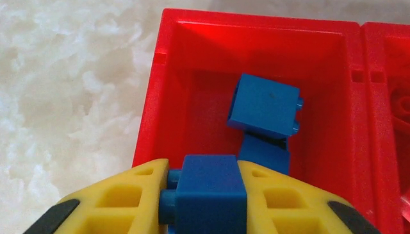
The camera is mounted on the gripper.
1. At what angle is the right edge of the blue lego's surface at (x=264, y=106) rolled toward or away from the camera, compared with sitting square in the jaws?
toward the camera by 1 deg
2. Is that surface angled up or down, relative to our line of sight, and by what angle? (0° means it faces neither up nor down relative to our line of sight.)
up by 11 deg
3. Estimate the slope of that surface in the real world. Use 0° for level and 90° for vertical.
3 deg
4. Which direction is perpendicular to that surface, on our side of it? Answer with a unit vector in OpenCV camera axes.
(-0.01, -0.15, -0.99)
